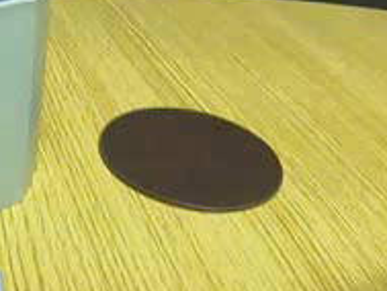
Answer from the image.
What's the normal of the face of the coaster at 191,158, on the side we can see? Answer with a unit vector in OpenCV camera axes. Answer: (0.22, -0.82, -0.53)
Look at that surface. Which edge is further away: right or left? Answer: right
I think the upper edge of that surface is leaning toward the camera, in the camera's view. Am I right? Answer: no
